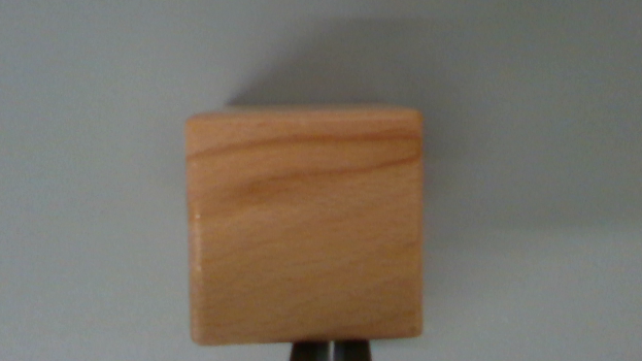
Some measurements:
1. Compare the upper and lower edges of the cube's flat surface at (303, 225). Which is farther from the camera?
Lower
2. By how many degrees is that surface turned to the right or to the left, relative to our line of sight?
1 degree left
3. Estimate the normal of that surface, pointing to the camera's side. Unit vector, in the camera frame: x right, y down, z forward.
x=0.01, y=0.21, z=-0.98
